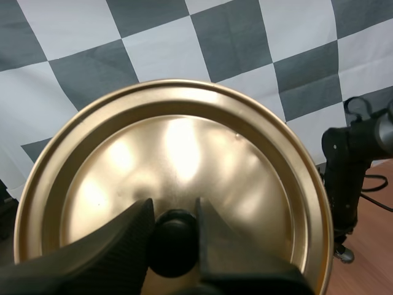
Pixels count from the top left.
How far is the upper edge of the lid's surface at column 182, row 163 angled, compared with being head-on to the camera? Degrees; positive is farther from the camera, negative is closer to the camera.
4
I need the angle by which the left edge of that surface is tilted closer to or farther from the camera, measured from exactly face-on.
4 deg farther from the camera.
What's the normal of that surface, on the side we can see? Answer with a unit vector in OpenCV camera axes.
[-0.02, -0.13, -0.99]
